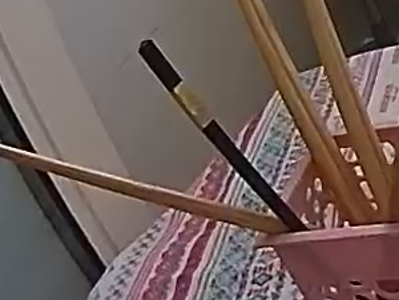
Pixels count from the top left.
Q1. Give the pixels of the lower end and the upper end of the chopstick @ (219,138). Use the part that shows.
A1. (301,231) and (142,41)

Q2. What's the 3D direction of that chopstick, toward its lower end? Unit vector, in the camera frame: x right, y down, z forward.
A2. [0.67, 0.71, 0.21]

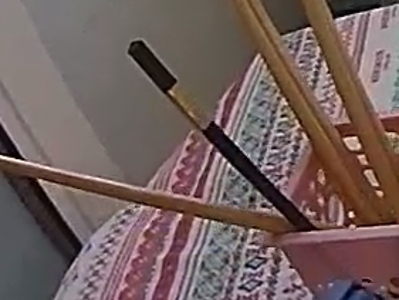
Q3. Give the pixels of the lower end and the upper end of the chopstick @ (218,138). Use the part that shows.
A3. (311,230) and (130,43)

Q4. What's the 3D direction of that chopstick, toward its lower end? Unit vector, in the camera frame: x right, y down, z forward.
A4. [0.70, 0.67, 0.26]

